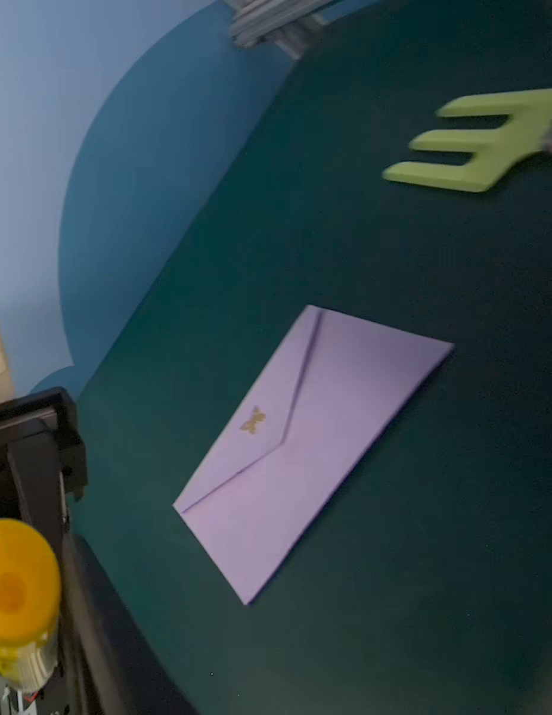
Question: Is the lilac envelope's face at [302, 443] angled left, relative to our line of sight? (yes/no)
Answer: yes

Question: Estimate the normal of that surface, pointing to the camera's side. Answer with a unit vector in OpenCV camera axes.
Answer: (-0.59, -0.43, -0.69)

